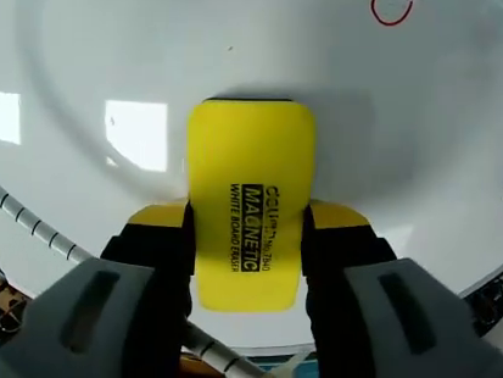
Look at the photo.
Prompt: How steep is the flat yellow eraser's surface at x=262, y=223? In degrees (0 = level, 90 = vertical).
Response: 5 degrees

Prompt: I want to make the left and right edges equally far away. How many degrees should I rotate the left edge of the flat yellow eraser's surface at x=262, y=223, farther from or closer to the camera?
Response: turn it farther from the camera by 3 degrees

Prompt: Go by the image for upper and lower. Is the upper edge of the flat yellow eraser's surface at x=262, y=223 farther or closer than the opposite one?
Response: closer

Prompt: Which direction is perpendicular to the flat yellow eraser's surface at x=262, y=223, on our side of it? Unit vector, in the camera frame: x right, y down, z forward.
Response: x=0.00, y=0.31, z=-0.95

